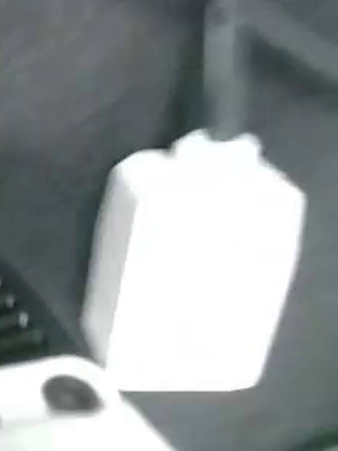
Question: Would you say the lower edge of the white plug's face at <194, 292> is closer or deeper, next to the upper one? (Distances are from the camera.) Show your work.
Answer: Normal (right, down, forward): [0.34, 0.53, -0.78]
Result: deeper

